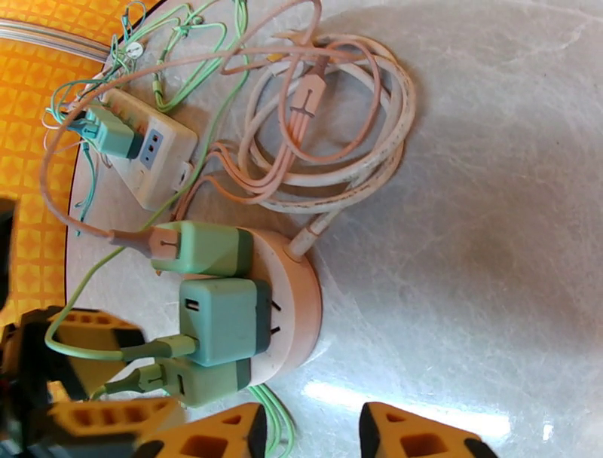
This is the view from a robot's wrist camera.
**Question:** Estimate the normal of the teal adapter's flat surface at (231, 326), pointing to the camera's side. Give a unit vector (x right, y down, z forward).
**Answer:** x=0.70, y=0.03, z=-0.71

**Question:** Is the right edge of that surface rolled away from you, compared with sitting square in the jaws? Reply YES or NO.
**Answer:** YES

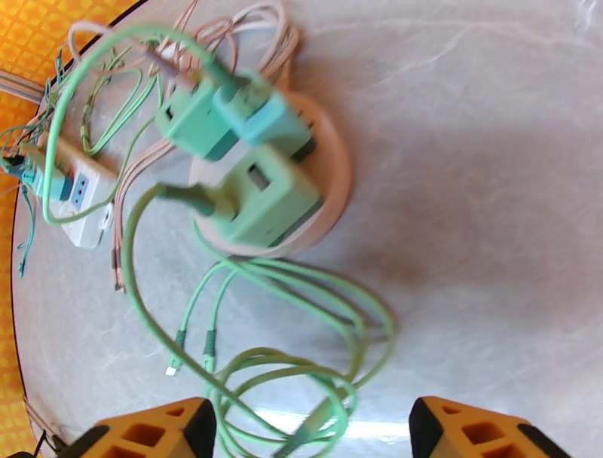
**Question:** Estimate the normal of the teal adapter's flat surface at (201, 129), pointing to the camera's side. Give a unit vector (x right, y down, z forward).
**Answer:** x=0.32, y=0.81, z=-0.49

